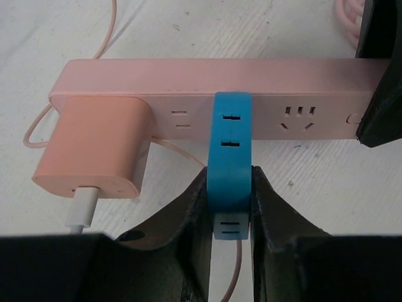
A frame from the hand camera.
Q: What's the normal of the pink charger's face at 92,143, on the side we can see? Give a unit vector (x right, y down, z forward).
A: (-0.09, -0.48, -0.87)
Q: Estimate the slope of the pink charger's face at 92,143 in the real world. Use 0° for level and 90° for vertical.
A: 29°.
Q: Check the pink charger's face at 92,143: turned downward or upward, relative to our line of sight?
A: Upward.
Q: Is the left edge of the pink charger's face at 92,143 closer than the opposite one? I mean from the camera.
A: No.
